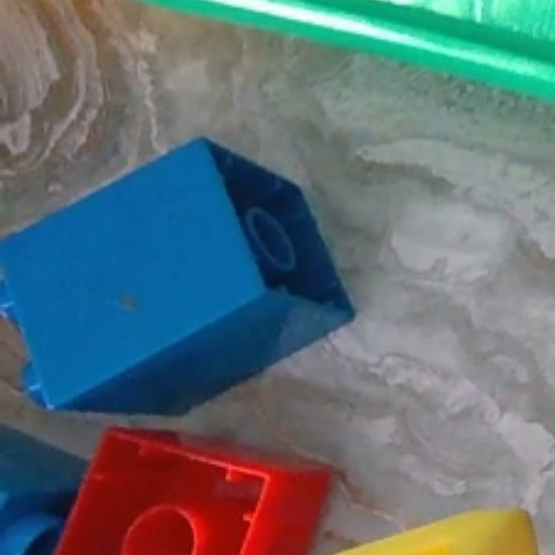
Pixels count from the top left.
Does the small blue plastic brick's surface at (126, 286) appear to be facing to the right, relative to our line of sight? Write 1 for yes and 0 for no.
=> 0
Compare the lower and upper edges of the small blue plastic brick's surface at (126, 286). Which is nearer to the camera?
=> The lower edge.
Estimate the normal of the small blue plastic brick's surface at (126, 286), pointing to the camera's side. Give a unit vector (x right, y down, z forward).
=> [-0.49, -0.19, -0.85]
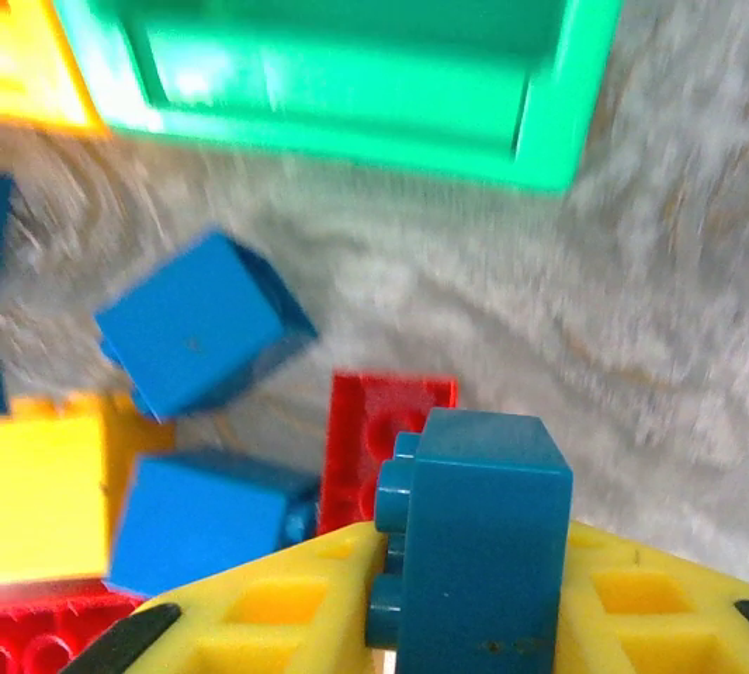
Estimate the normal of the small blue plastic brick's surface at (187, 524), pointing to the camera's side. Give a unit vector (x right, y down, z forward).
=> [-0.20, -0.08, -0.98]
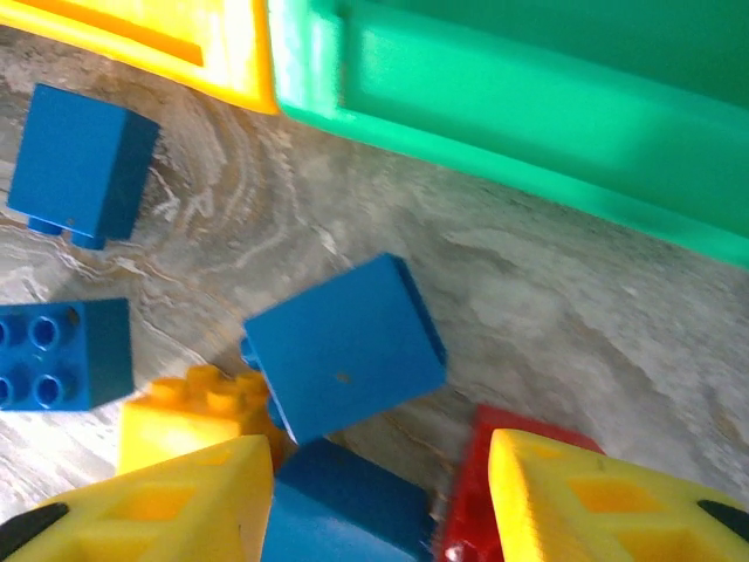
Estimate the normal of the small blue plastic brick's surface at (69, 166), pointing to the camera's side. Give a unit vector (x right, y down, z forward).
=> [-0.16, 0.02, -0.99]
